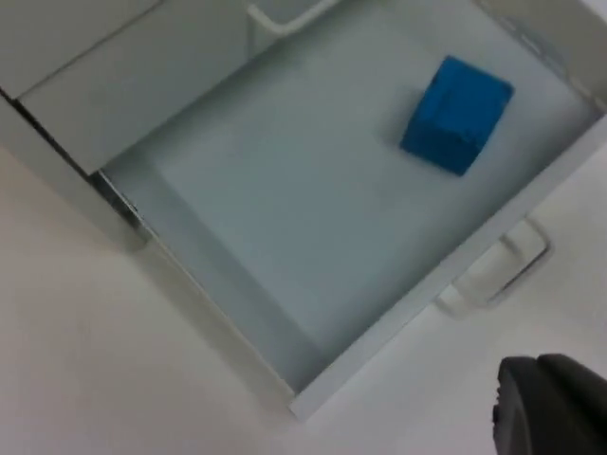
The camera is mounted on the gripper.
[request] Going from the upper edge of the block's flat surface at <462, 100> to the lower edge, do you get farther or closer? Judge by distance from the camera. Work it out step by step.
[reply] Normal (right, down, forward): [-0.05, -0.32, -0.95]
Result: Closer.
